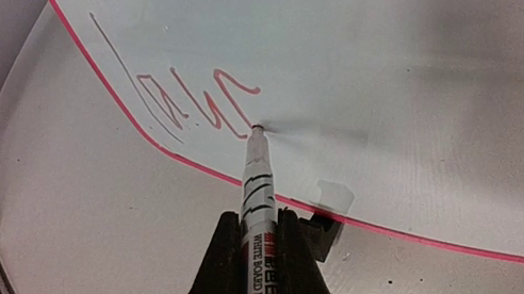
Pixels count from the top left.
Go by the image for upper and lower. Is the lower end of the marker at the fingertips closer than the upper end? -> yes
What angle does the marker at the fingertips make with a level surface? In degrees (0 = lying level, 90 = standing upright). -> 42 deg
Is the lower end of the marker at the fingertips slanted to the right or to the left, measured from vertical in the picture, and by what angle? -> 1 deg to the right
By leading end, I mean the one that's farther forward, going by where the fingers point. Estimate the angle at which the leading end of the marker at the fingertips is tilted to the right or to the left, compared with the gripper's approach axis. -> 1 deg to the left
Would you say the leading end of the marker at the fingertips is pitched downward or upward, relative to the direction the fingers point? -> downward
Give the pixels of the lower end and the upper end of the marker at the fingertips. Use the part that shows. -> (x=259, y=293) and (x=257, y=126)
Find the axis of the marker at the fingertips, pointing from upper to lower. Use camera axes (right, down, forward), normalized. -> [0.01, 0.51, -0.86]
